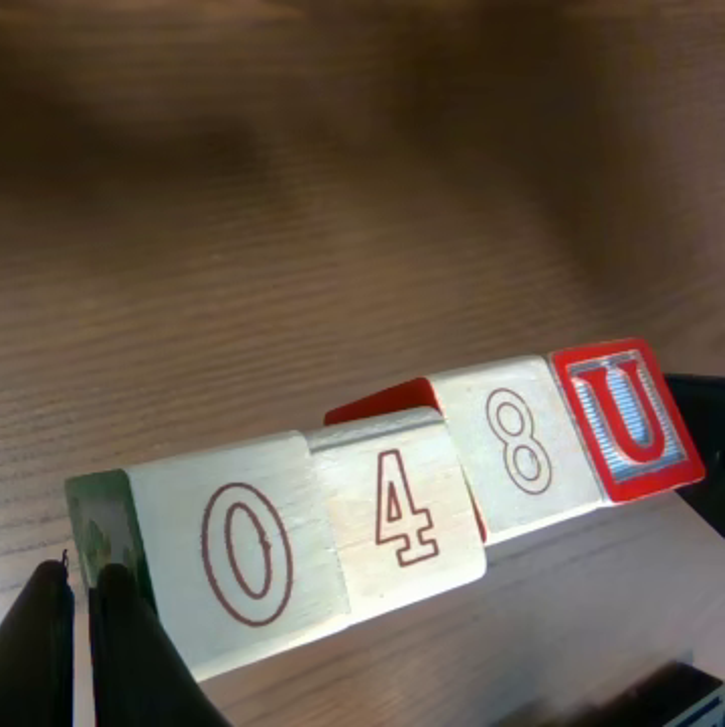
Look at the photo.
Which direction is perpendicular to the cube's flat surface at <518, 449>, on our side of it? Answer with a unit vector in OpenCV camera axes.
(0.61, -0.30, -0.73)

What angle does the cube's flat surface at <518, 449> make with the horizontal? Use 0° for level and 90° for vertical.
26 degrees

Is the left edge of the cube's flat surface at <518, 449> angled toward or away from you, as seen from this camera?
toward me

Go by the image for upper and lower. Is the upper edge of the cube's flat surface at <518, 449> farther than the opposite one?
yes

